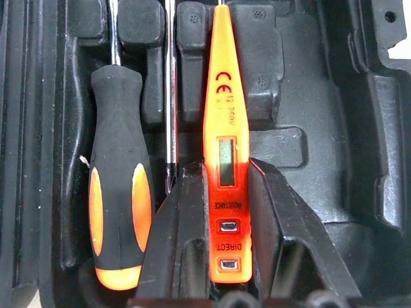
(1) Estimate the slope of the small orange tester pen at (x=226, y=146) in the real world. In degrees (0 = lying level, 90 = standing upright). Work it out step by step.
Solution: Ends: lower (x=233, y=283); upper (x=219, y=4)
Axis, upper to lower (right, down, forward): [0.04, 1.00, -0.09]
Up: [0.12, -0.10, -0.99]
Result: 1°
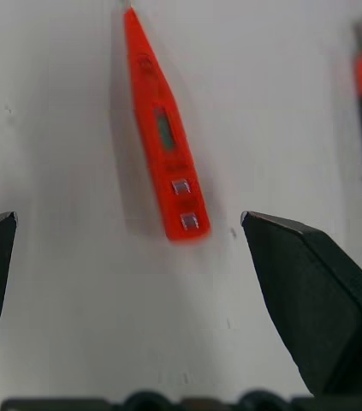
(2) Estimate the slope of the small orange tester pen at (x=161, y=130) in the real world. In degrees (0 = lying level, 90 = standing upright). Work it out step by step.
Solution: Ends: lower (x=189, y=240); upper (x=128, y=7)
Axis, upper to lower (right, down, forward): [0.24, 0.96, -0.13]
Up: [0.27, -0.15, -0.95]
Result: 3°
